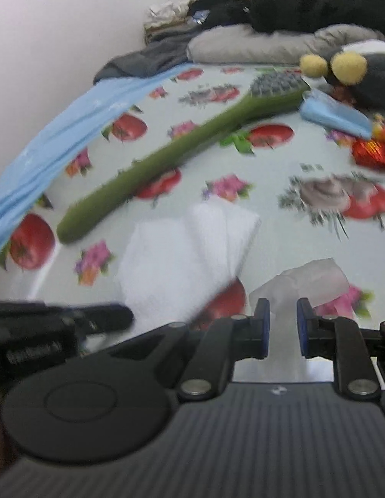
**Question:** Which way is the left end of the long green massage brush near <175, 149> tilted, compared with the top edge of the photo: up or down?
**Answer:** Down

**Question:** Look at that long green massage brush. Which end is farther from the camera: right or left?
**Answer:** Right

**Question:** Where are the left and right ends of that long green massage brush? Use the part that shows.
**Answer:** <59, 239> and <305, 80>

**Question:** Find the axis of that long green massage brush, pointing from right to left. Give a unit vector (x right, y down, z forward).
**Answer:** [-0.76, 0.63, -0.17]

